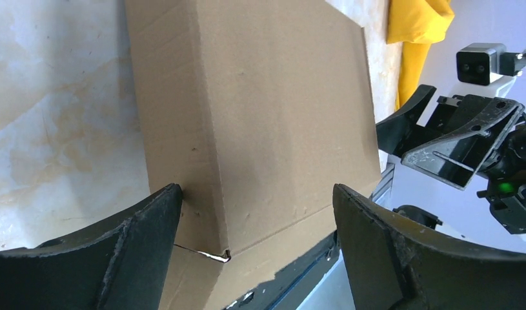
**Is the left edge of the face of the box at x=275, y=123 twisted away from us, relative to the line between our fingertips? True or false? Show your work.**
Normal (right, down, forward): x=0.77, y=-0.08, z=-0.63
Line between the fingertips: x=1.00, y=0.00, z=0.02
Result: False.

